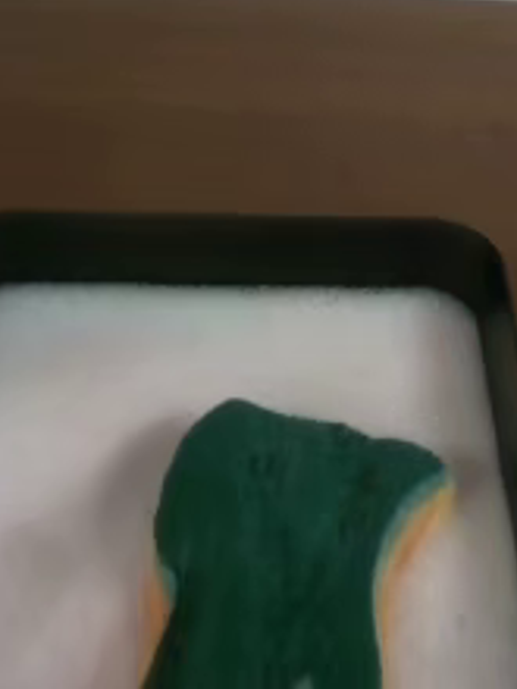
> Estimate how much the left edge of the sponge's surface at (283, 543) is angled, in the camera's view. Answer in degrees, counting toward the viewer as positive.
-5
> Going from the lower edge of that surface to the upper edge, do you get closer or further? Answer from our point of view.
further
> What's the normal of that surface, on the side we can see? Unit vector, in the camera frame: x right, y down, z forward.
[-0.07, -0.71, -0.70]
